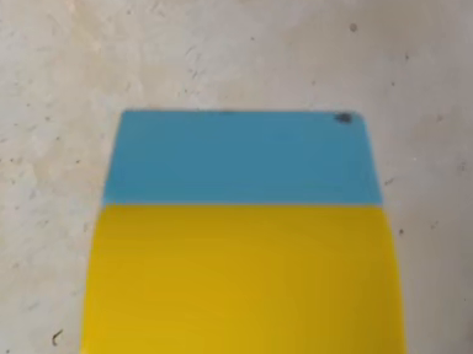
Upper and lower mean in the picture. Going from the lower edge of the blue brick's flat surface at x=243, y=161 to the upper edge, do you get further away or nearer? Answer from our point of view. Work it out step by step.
Normal (right, down, forward): (0.01, -0.81, -0.59)
Result: Further away

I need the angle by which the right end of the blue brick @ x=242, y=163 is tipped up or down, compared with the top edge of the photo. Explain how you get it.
Ends: right x=381, y=161; left x=102, y=165
Result: 1° up

